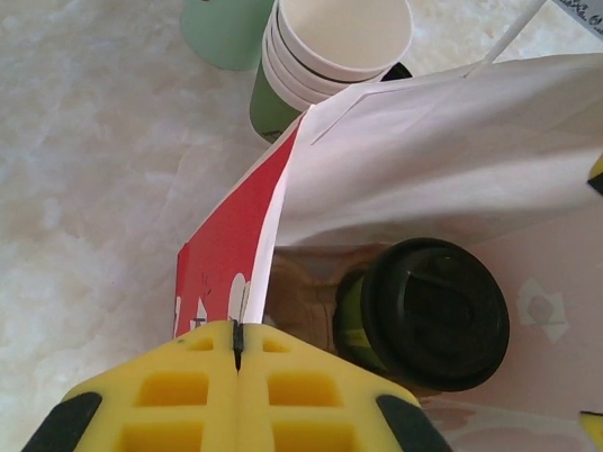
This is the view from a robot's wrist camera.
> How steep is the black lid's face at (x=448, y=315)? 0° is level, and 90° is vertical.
4 degrees
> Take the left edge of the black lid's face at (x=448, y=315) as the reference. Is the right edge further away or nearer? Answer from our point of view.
further away
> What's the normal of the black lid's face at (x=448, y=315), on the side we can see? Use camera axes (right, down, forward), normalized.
x=0.25, y=-0.26, z=-0.93
